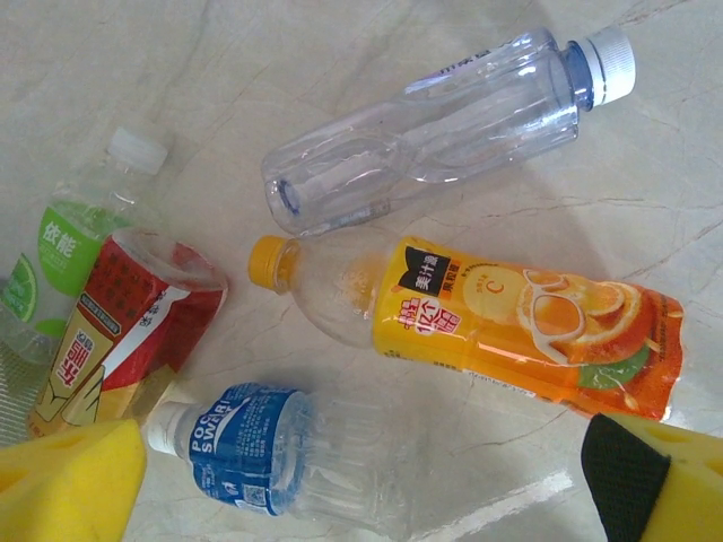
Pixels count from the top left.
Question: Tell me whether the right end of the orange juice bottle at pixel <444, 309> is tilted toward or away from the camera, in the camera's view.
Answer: Toward the camera.

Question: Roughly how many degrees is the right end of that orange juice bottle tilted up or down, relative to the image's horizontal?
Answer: Down by 16°.

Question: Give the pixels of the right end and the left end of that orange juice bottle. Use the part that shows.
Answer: <678, 377> and <251, 253>

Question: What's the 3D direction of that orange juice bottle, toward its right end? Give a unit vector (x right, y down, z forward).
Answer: (0.91, 0.25, -0.34)

